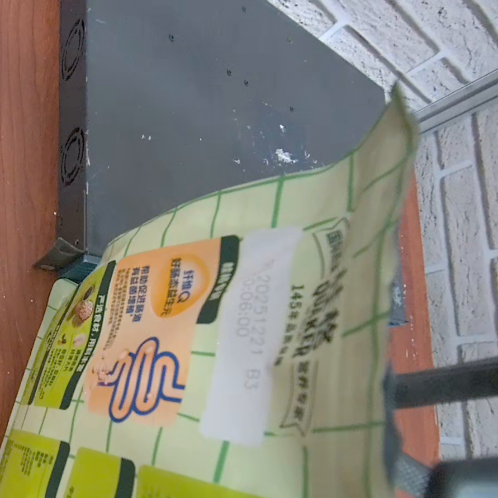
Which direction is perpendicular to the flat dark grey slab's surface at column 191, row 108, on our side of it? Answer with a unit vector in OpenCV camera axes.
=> (0.77, -0.27, -0.57)
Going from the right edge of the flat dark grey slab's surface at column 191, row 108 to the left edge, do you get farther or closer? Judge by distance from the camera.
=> Closer
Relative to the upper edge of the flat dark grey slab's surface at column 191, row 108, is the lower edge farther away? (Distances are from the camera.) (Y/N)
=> N
